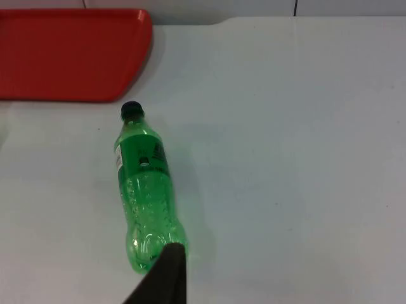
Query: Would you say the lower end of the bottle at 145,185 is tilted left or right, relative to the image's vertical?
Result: Right
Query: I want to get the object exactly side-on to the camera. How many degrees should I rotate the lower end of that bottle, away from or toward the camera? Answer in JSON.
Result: {"turn": "away", "degrees": 45}
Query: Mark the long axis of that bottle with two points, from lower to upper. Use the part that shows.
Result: 157,270 and 133,101
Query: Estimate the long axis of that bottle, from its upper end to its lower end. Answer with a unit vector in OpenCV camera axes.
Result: (0.21, 0.67, -0.71)
